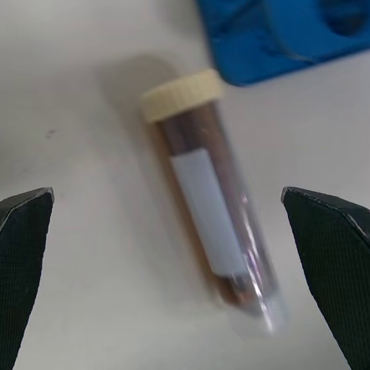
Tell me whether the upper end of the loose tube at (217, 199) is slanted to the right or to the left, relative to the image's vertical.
Left.
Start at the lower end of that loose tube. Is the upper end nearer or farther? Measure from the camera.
Nearer.
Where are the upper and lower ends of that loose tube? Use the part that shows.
(176, 80) and (263, 332)
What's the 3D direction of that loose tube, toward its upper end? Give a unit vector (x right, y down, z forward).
x=-0.33, y=-0.92, z=-0.23
